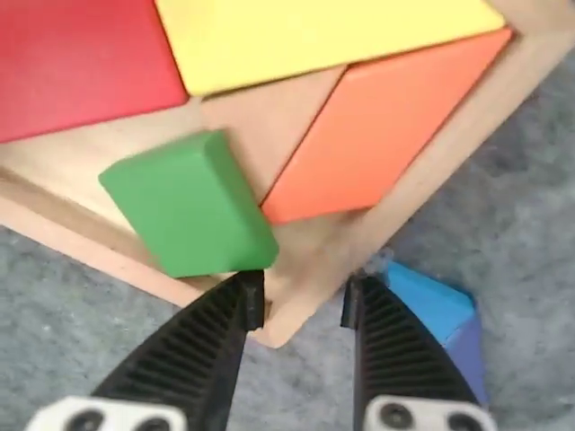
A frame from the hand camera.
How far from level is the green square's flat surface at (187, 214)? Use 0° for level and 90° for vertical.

11°

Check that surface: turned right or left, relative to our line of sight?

left

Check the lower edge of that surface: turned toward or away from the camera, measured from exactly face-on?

away

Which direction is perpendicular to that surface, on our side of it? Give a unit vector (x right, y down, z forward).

[-0.19, 0.59, -0.78]

